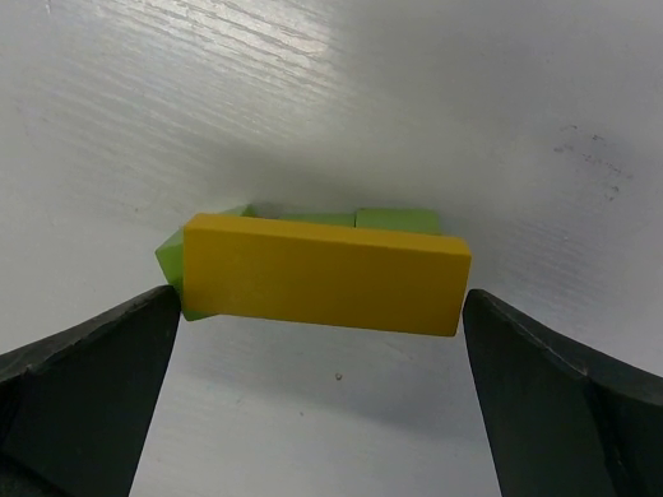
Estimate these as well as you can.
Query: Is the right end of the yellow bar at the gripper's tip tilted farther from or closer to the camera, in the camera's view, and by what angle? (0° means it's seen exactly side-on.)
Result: 3° closer
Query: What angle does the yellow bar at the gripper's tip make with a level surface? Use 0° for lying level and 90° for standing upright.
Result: 1°
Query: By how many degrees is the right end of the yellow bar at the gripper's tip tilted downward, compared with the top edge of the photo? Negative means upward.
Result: 8
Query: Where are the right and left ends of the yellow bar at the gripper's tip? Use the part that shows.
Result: <467, 295> and <180, 256>
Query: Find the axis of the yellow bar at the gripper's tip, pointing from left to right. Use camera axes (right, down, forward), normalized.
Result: (0.99, 0.13, -0.05)
